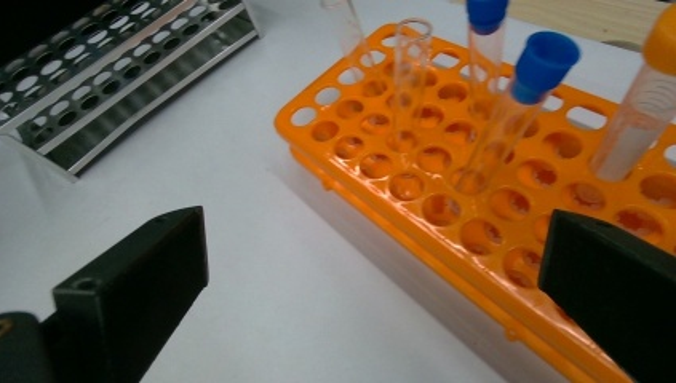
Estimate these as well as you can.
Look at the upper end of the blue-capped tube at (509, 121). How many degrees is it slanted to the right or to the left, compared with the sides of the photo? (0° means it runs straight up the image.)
Right by 31°
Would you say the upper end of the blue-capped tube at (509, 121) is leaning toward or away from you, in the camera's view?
Toward
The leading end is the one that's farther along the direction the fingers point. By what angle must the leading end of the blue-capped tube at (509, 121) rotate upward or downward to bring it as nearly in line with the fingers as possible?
Turn it up by 43°
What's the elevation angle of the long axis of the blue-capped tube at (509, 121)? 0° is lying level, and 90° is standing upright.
79°
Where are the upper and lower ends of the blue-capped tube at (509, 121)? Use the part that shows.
(561, 34) and (465, 194)
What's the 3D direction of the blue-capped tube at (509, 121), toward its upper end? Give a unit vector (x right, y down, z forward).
[-0.07, -0.44, -0.90]
